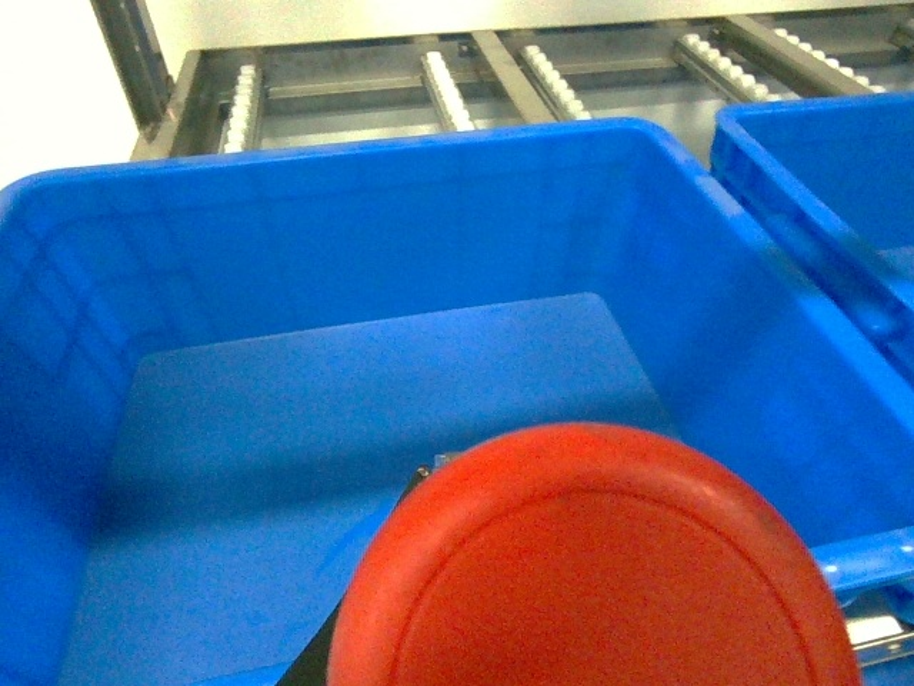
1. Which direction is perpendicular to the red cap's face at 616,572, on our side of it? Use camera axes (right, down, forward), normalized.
(-0.03, -0.29, -0.96)
